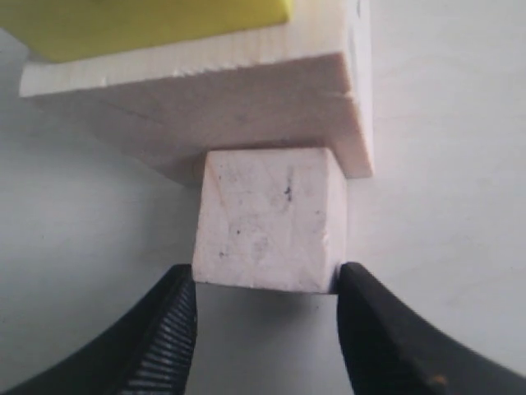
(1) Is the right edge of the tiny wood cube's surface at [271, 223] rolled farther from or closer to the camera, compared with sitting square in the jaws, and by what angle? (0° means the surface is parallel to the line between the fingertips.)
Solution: 19 degrees closer
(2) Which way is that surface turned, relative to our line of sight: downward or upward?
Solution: Up
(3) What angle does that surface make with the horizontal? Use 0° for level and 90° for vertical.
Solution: 2 degrees
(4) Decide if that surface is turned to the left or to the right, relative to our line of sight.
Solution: Left
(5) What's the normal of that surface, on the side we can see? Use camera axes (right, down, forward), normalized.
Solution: (-0.29, -0.22, -0.93)
